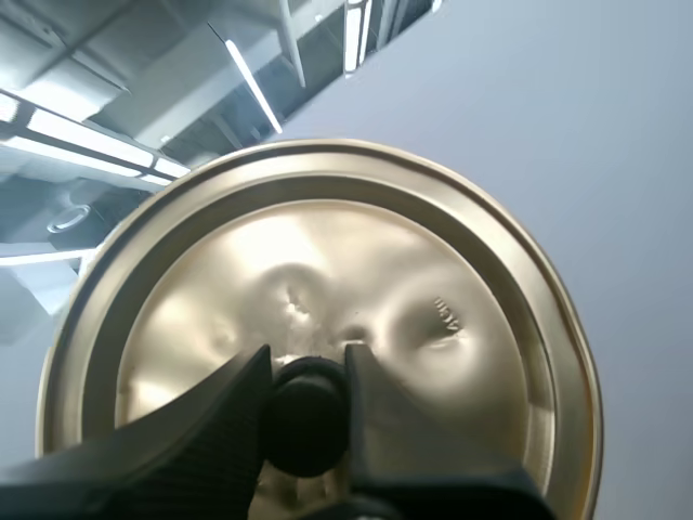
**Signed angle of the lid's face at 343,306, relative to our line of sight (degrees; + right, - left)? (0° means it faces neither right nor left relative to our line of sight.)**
-5

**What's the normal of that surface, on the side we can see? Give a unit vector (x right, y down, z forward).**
[-0.07, -0.15, -0.99]

